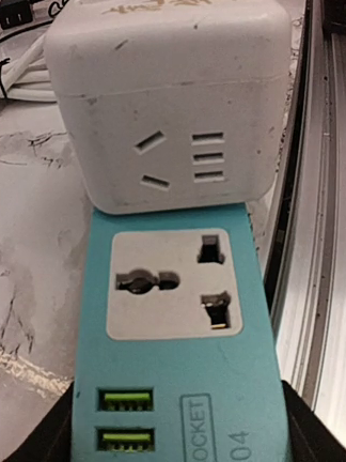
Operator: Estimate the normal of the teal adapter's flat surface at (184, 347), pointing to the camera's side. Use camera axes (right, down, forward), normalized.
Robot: x=-0.04, y=-0.63, z=-0.77
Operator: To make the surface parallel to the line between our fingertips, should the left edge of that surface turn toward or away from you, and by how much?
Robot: Turn it 1 deg toward me.
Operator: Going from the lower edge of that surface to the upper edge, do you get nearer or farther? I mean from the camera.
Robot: Farther.
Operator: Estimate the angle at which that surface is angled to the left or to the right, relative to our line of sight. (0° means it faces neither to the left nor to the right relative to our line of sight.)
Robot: 1 deg left.
